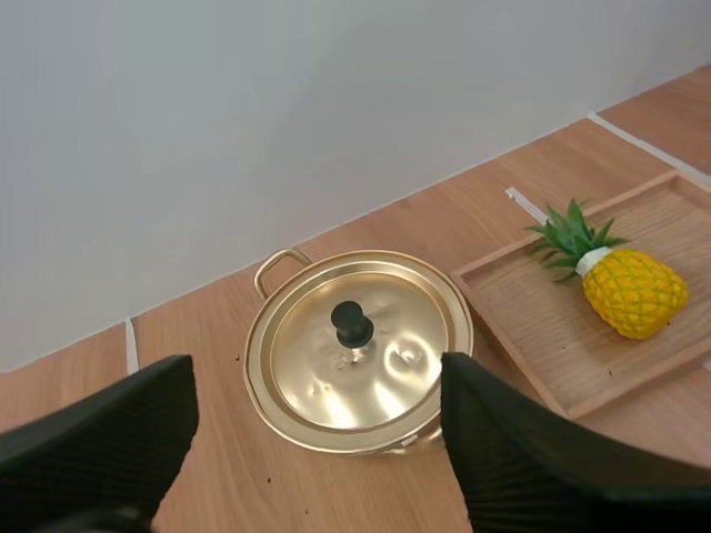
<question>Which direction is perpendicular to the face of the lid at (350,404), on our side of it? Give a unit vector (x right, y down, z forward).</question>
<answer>[-0.22, -0.66, -0.72]</answer>
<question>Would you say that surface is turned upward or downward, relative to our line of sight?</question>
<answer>up</answer>
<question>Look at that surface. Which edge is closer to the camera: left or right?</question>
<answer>right</answer>
